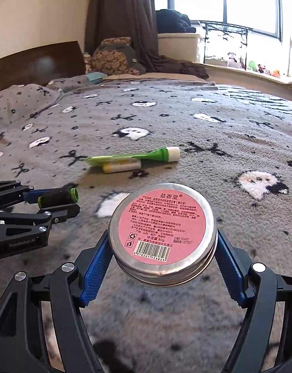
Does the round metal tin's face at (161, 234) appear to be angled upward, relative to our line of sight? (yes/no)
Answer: yes
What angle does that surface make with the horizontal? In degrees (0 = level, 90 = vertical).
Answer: 8 degrees
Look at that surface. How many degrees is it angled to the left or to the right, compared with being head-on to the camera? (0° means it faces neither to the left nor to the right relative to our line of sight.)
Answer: left by 7 degrees
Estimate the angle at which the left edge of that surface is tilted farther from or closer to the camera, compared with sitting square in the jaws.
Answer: farther by 7 degrees
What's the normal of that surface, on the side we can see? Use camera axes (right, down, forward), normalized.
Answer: [-0.18, -0.66, -0.73]
